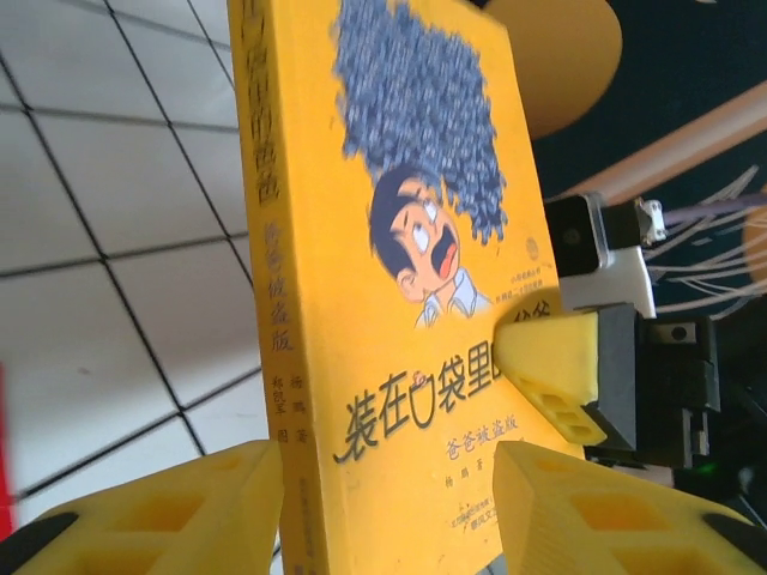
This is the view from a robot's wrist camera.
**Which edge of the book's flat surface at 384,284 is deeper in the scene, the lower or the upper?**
upper

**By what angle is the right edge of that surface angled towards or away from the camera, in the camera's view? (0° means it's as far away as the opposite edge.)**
away by 47 deg

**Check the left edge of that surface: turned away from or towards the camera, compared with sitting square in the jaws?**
towards

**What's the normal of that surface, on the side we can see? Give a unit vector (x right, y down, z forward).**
x=0.72, y=-0.15, z=-0.68

